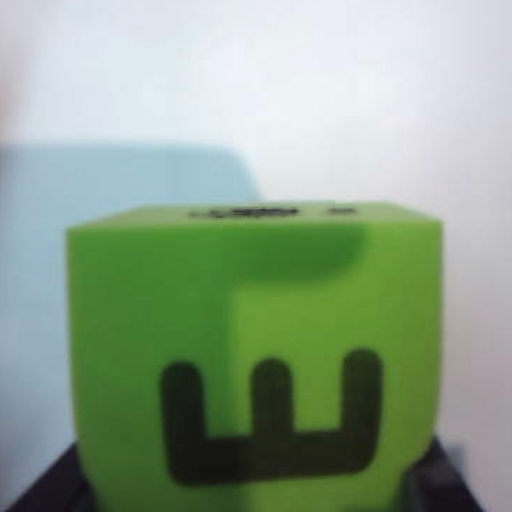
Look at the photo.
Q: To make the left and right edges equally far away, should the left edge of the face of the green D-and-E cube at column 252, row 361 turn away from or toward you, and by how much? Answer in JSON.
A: {"turn": "toward", "degrees": 2}
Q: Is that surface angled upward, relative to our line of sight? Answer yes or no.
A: no
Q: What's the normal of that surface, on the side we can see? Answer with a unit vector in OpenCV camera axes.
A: [-0.03, 0.15, -0.99]
